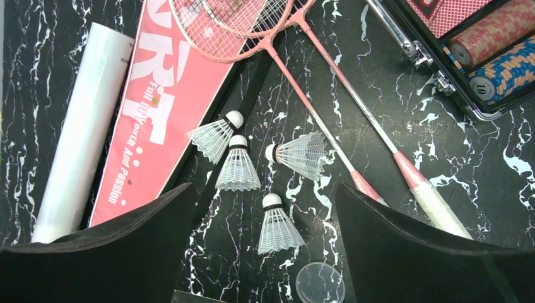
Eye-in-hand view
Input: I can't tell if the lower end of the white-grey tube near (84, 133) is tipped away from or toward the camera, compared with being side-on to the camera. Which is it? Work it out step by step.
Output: Ends: lower (53, 243); upper (113, 30)
Axis, upper to lower (right, down, forward): (-0.34, 0.94, 0.09)
Result: away from the camera
